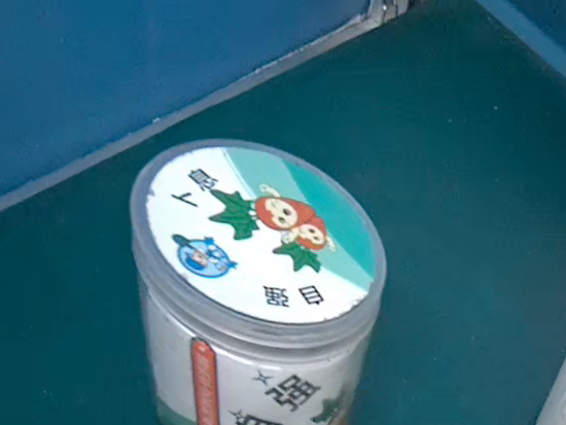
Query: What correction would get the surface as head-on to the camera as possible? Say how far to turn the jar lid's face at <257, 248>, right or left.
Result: turn it 7° left
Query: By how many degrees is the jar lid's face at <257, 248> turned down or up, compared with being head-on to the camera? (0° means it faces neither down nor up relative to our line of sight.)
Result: 45° up
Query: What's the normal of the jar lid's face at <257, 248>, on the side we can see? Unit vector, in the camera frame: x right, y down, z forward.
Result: x=0.12, y=-0.73, z=-0.68
